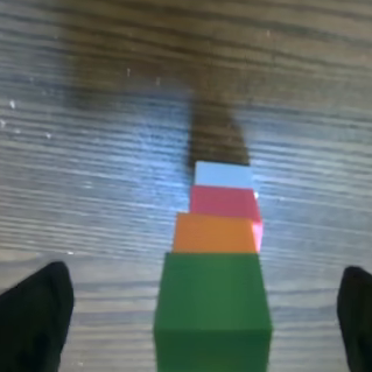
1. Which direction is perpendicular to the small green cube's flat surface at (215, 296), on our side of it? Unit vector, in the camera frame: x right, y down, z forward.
x=-0.02, y=-0.88, z=-0.47
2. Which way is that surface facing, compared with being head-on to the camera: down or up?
up
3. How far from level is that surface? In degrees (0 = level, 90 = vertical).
88 degrees
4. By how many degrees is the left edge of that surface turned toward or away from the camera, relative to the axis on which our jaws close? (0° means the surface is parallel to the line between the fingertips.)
1 degree away from the camera
